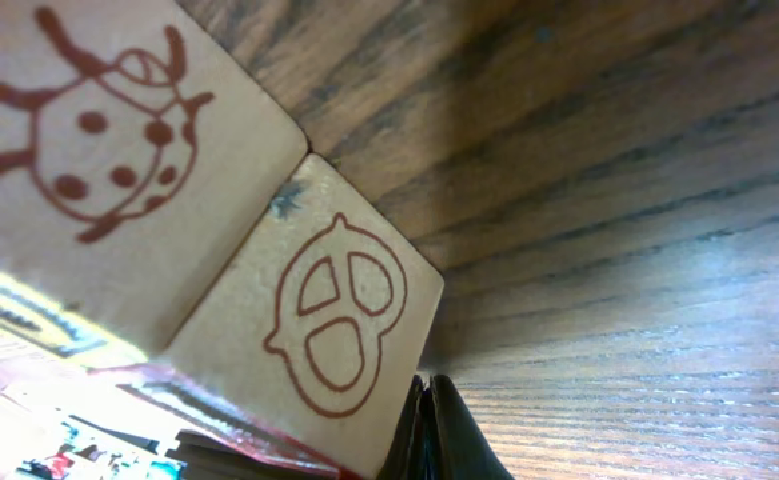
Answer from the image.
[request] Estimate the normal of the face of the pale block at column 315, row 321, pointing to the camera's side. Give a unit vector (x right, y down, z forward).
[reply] [0.65, -0.15, -0.74]
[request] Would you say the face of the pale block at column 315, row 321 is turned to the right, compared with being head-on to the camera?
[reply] yes
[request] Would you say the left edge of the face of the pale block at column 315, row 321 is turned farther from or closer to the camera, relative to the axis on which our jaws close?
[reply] closer
